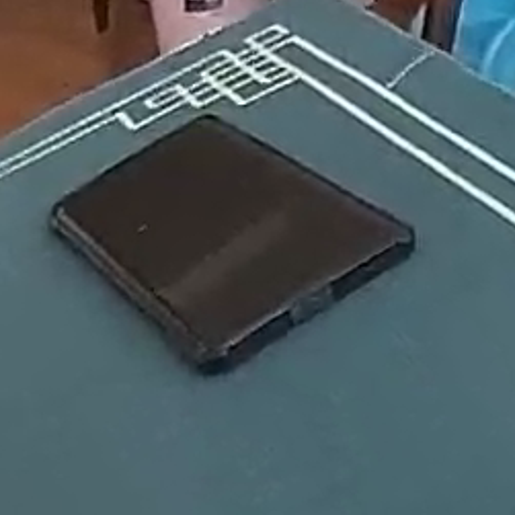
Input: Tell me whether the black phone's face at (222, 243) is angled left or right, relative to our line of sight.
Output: Left
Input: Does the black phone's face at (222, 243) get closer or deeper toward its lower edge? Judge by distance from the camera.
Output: Closer
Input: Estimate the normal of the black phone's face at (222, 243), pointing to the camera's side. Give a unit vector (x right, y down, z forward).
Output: [-0.27, -0.83, -0.49]
